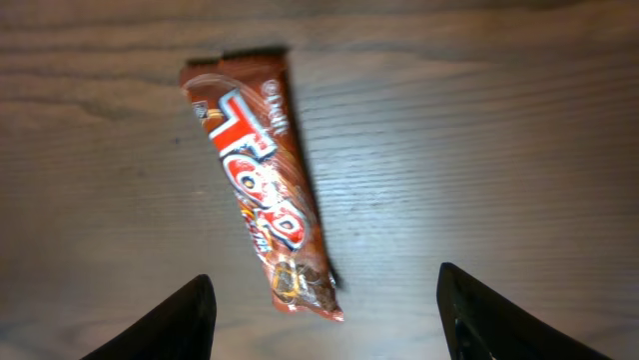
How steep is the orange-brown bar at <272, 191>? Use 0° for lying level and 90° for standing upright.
1°
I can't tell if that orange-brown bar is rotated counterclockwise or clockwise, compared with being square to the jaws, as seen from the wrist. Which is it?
CCW
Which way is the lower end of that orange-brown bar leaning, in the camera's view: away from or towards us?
away
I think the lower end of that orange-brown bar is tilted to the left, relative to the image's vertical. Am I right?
nope
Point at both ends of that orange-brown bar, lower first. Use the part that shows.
<318, 330> and <226, 52>
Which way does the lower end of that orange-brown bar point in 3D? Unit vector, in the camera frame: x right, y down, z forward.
(0.21, 0.85, 0.48)
